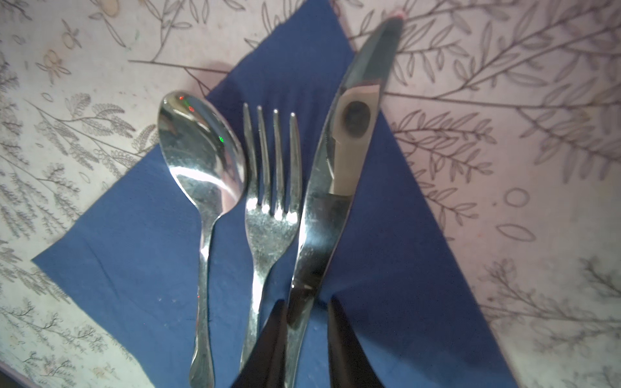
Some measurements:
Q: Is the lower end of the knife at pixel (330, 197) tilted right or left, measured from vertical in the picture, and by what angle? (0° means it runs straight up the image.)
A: left by 16°
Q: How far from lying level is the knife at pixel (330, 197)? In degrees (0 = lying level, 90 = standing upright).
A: 0°
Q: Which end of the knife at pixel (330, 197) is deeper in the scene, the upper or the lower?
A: the lower end
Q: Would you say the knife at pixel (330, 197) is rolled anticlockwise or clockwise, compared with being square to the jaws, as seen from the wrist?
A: clockwise
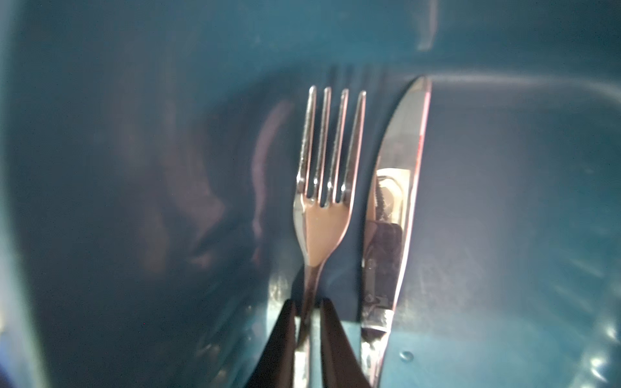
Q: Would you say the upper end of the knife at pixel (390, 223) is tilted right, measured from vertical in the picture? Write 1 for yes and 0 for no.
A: 1
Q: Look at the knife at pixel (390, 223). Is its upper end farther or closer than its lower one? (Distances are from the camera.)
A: closer
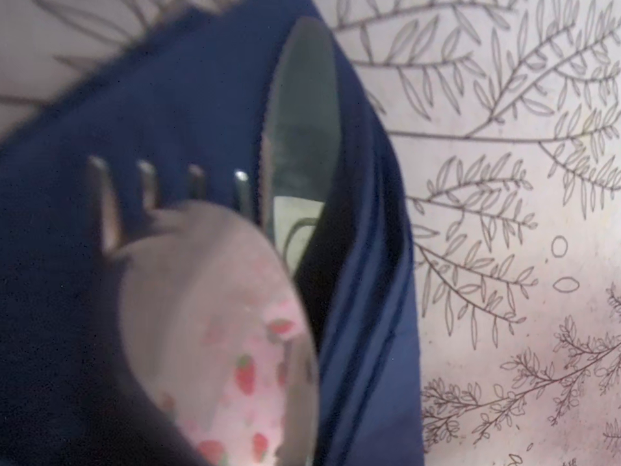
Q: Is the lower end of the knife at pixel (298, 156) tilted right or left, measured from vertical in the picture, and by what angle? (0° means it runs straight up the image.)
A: left by 8°
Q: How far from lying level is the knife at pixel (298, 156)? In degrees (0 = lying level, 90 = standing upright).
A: 1°
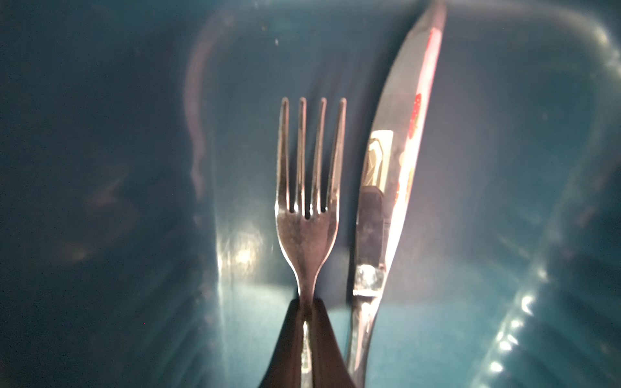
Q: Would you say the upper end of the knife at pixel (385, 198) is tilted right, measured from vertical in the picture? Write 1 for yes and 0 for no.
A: 1
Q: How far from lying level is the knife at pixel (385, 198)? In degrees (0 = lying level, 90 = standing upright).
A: 0°
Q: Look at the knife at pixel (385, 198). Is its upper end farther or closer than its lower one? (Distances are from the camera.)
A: closer
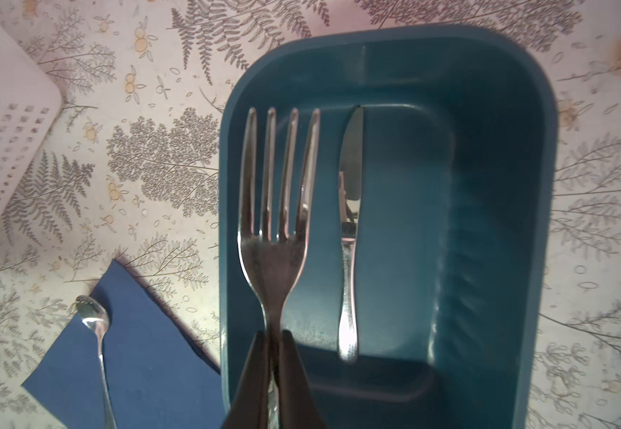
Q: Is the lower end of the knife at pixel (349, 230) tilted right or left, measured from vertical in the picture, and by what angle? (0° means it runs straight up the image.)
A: left by 1°
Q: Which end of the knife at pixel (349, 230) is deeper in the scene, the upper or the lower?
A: the lower end
